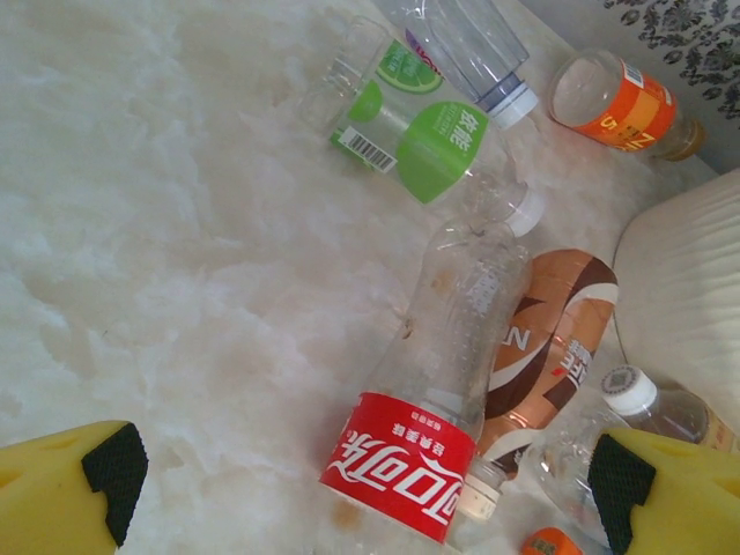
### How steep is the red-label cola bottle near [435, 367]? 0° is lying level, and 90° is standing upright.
4°

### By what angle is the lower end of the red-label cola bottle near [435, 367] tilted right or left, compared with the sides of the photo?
Left by 21°

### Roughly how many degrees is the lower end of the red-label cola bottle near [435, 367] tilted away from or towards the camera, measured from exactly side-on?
Towards by 27°

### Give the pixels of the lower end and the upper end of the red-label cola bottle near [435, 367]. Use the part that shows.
[373, 524] and [492, 221]

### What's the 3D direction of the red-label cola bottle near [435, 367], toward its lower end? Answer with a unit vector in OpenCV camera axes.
x=-0.41, y=0.76, z=-0.50

